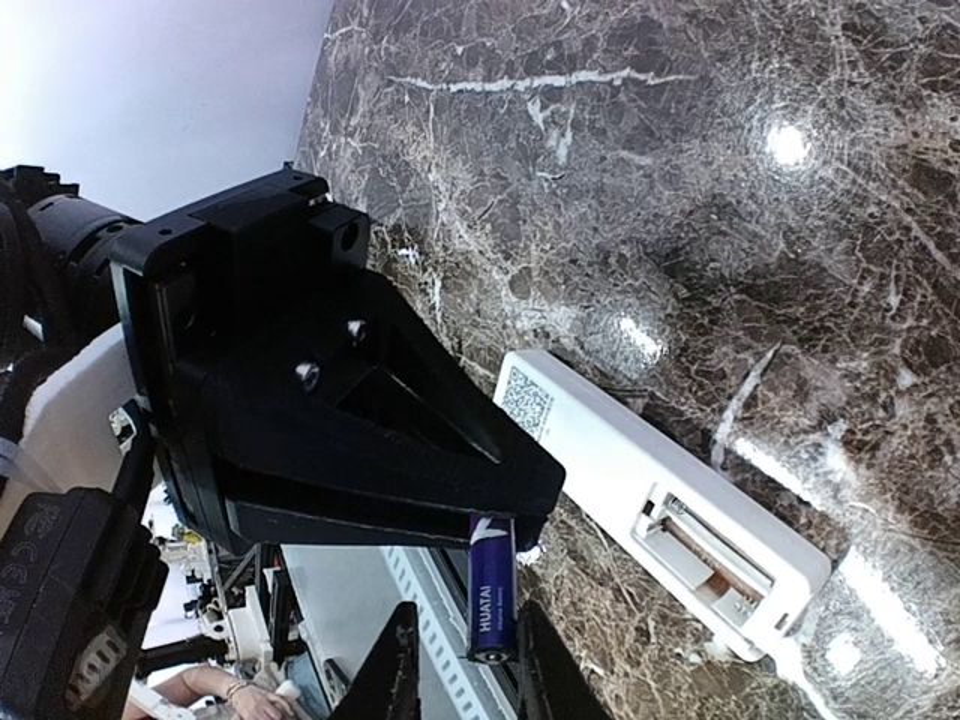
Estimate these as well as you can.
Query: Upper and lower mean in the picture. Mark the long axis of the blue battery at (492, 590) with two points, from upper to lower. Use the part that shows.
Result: (492, 516) and (492, 663)
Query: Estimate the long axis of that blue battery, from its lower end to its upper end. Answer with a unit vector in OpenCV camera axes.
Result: x=0.01, y=-0.57, z=0.82
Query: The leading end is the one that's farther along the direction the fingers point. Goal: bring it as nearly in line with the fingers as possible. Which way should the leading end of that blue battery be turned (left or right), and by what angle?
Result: Turn it 2° left.
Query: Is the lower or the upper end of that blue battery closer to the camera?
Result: Lower.
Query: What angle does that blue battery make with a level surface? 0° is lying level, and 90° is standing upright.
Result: 29°.
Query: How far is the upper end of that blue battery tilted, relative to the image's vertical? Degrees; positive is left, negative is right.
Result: 0
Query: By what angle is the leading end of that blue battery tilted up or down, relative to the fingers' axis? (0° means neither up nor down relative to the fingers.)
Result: 10° up.
